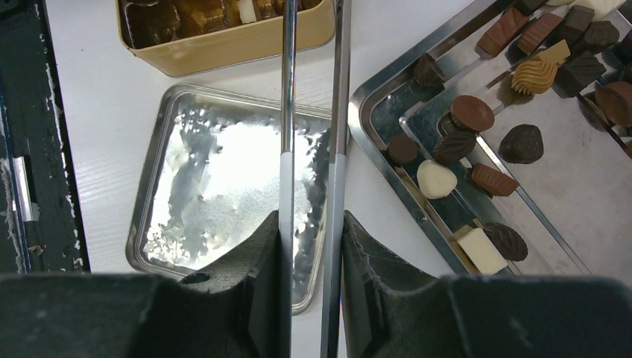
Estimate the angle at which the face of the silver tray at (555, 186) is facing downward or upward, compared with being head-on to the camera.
upward by 3 degrees
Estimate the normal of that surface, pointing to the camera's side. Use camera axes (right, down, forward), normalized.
x=-0.13, y=-0.07, z=-0.99
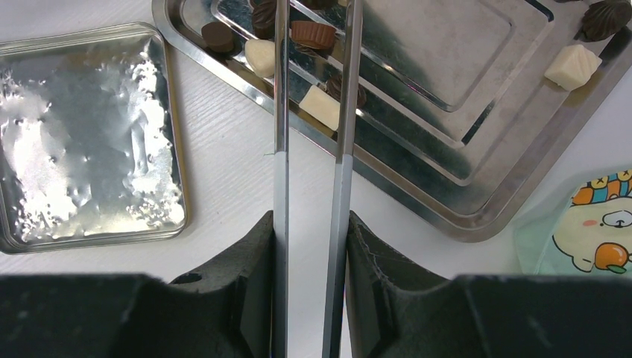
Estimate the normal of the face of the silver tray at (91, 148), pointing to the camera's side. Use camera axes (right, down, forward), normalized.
x=-0.06, y=0.06, z=-1.00
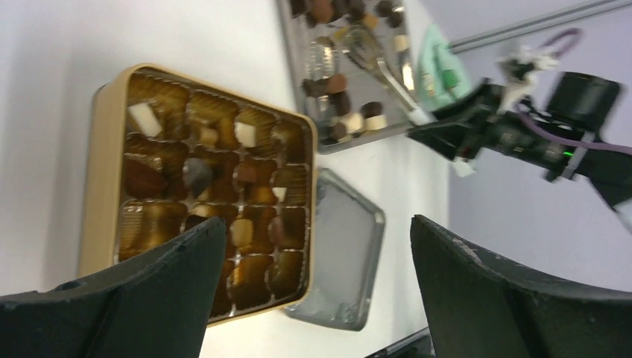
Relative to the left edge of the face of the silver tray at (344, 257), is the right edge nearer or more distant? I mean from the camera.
more distant
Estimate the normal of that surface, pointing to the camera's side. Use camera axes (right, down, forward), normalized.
x=0.75, y=-0.04, z=-0.66
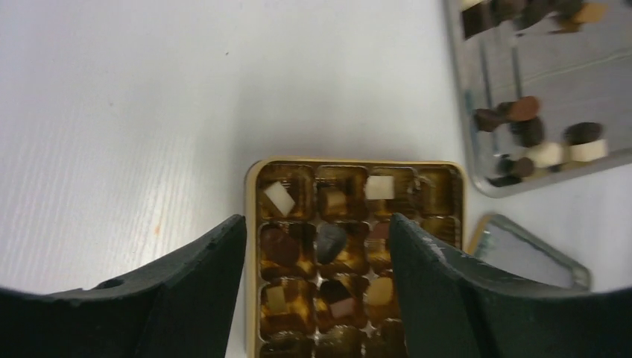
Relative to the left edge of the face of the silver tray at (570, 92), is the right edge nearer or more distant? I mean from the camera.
more distant
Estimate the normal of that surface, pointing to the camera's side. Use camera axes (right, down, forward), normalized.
x=0.28, y=0.01, z=-0.96
